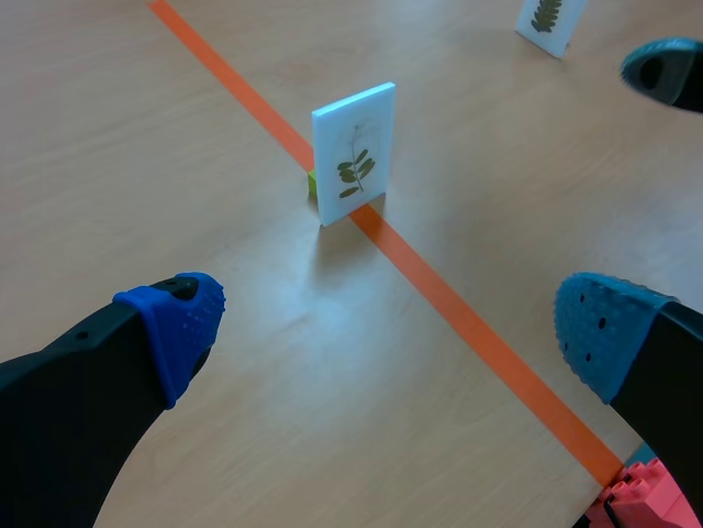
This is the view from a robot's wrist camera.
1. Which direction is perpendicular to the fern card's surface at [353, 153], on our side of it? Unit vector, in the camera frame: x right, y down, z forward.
x=0.60, y=0.63, z=-0.49
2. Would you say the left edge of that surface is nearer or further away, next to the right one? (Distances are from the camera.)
Nearer.
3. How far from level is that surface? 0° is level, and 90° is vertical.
83°.
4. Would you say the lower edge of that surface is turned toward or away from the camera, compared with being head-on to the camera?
Away.
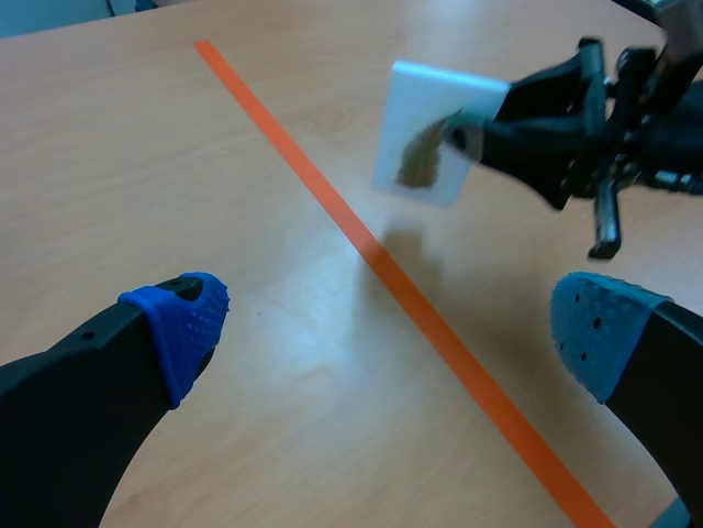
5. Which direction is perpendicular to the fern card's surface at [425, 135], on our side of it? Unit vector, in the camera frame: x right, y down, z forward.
x=-0.19, y=0.76, z=-0.62
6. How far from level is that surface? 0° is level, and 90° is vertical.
85°.
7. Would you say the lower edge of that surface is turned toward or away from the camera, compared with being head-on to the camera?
Away.
